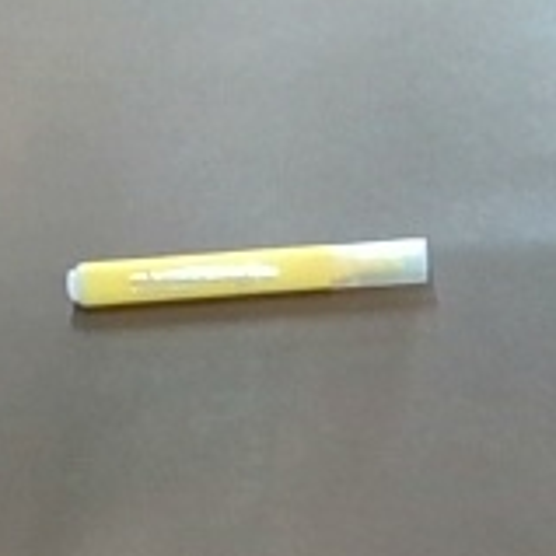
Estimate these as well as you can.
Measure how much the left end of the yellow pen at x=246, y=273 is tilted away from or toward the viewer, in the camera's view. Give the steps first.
Ends: left x=67, y=286; right x=428, y=259
Axis, right to left (right, down, forward): [-1.00, 0.06, 0.04]
Result: 3° away from the viewer
